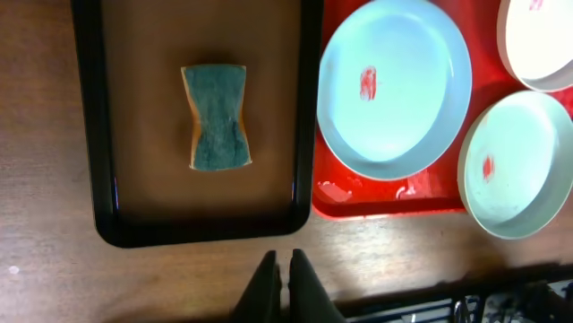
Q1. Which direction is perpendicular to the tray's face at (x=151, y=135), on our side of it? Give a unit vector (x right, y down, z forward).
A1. [0.26, 0.21, -0.94]

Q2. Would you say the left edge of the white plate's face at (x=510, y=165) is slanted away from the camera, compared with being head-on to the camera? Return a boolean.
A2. False

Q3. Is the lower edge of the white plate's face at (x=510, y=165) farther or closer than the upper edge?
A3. Farther

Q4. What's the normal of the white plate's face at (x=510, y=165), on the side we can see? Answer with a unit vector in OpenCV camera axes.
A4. [0.26, 0.14, -0.96]

